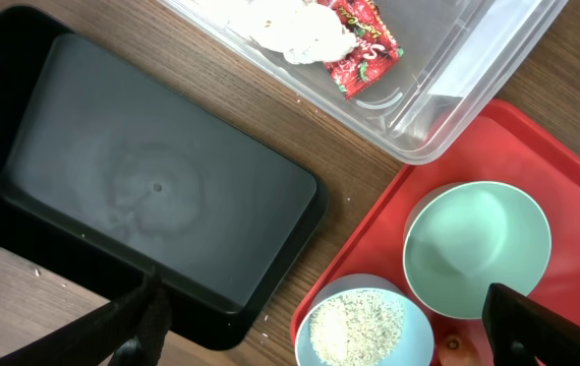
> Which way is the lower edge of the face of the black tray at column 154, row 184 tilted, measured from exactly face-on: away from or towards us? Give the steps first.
Normal (right, down, forward): [-0.09, 0.22, -0.97]
Result: away
